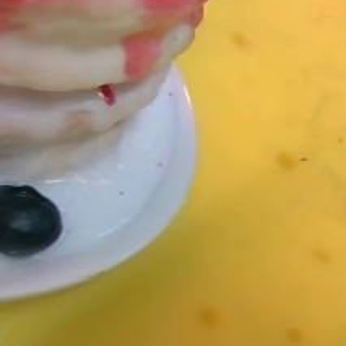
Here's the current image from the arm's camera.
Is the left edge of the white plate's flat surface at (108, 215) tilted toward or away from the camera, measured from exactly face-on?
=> Toward.
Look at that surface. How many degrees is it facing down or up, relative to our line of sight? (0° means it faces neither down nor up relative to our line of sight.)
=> 38° up.
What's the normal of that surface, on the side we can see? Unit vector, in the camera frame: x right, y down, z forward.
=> x=0.41, y=-0.62, z=-0.67
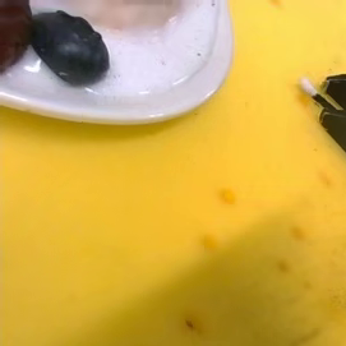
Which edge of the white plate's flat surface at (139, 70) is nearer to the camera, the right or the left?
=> Left.
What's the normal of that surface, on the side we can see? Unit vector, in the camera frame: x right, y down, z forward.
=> x=0.51, y=-0.50, z=-0.70
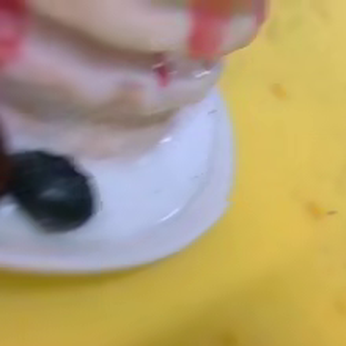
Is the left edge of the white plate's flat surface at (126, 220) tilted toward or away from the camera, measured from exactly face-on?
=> Toward.
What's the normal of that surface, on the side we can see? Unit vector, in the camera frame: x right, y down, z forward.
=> x=0.51, y=-0.62, z=-0.59
